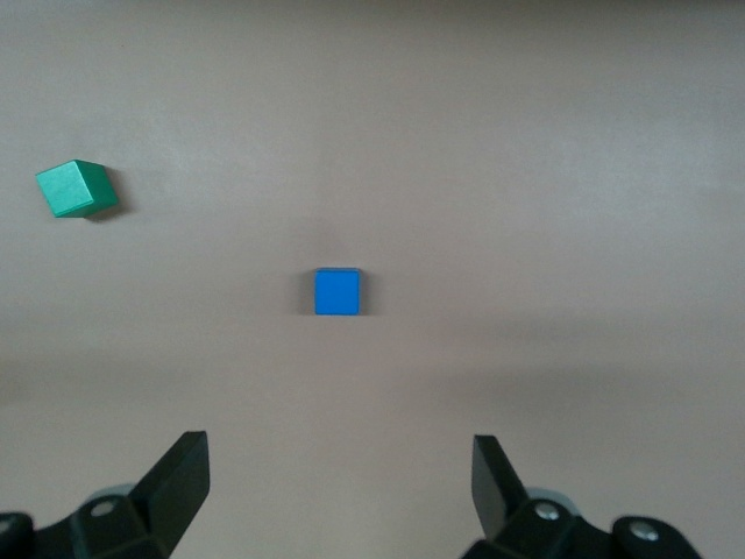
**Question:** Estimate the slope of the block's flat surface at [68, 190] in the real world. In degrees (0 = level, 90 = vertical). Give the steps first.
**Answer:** Normal (right, down, forward): (0.02, 0.09, -1.00)
Up: (0.02, 0.13, -0.99)
Result: 2 degrees

